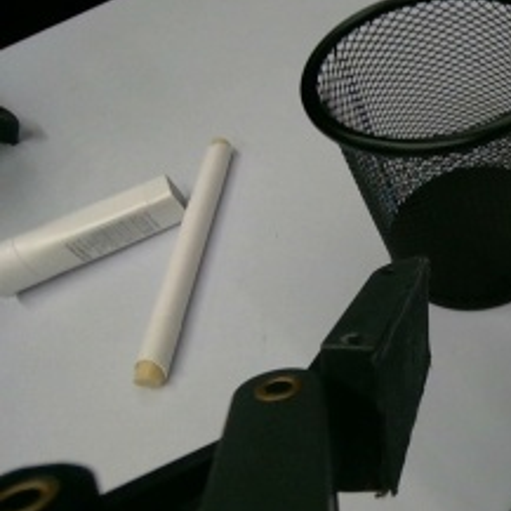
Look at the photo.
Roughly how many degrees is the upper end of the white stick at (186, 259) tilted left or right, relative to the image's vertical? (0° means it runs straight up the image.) 17° right
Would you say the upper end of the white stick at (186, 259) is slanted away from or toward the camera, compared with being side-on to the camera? away
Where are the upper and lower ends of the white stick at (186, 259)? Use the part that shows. (223, 139) and (147, 386)
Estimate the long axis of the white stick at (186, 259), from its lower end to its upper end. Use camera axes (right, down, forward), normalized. x=0.15, y=-0.81, z=0.57
